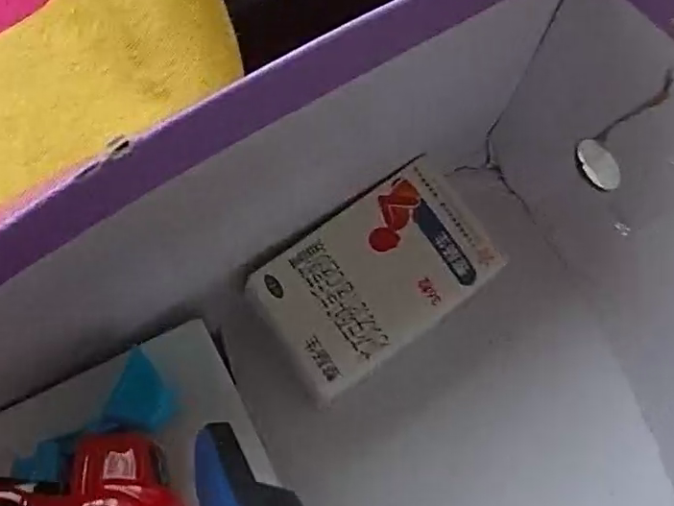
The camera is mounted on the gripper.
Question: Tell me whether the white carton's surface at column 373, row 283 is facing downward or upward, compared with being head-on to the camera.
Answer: up

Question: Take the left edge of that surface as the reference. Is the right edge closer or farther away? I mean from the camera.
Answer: farther away

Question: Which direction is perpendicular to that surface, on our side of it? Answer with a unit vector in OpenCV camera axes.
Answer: [0.09, -0.26, -0.96]

